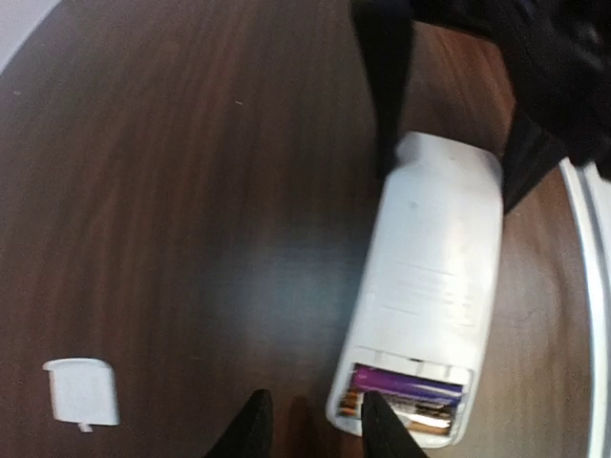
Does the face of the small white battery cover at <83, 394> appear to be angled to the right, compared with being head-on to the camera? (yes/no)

no

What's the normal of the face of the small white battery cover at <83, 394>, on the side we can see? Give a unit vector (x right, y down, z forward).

(-0.12, -0.35, -0.93)

